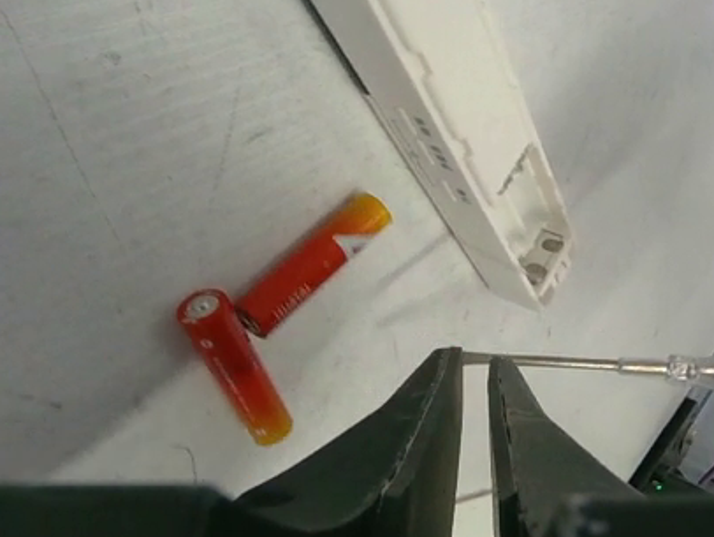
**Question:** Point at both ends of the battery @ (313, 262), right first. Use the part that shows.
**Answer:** (381, 201) and (243, 325)

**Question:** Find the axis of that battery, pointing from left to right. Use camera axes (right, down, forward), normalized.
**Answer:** x=0.66, y=-0.63, z=0.40

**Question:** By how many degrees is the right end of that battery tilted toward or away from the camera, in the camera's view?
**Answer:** away by 22°

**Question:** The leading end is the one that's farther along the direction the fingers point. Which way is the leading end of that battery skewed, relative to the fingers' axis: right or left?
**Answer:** right

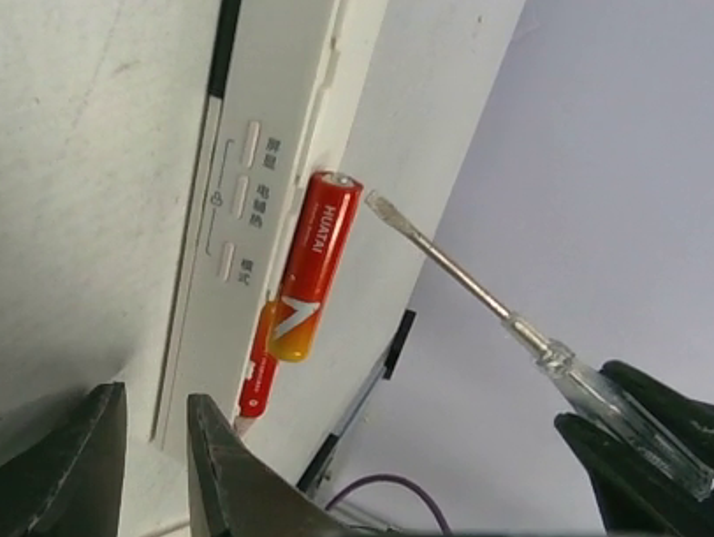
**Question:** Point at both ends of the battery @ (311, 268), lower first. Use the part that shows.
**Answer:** (283, 360) and (340, 173)

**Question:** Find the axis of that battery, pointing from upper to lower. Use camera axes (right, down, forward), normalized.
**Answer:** x=-0.29, y=0.88, z=0.38

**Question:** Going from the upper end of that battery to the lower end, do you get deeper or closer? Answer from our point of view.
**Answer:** deeper

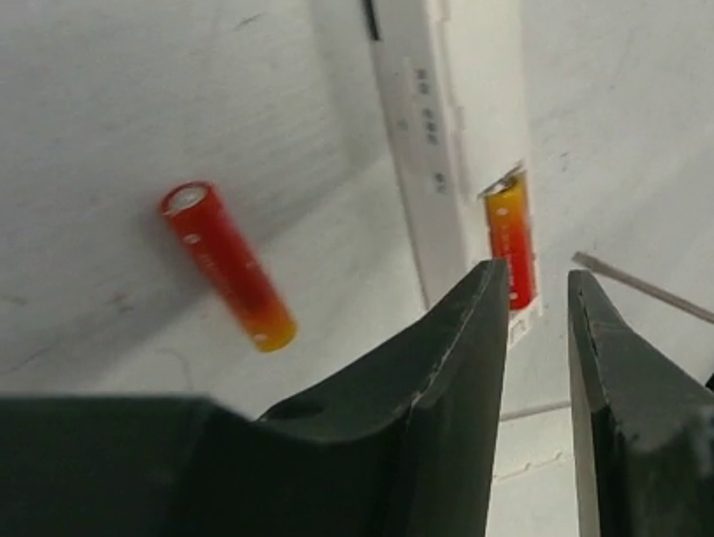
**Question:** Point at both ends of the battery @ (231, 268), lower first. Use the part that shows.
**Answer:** (283, 346) and (177, 187)

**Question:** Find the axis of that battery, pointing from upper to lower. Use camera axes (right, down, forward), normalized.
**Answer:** x=0.33, y=0.68, z=0.65

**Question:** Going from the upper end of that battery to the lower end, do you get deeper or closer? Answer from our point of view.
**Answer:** deeper

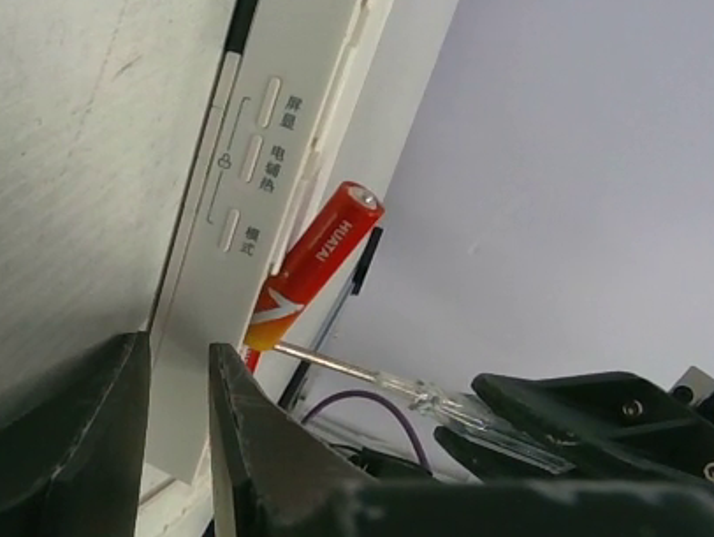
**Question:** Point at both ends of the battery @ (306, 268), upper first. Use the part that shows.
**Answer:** (366, 188) and (247, 346)

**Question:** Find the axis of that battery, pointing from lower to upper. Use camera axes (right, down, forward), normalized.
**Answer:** x=0.57, y=-0.72, z=-0.41

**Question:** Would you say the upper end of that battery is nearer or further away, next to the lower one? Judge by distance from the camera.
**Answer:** nearer

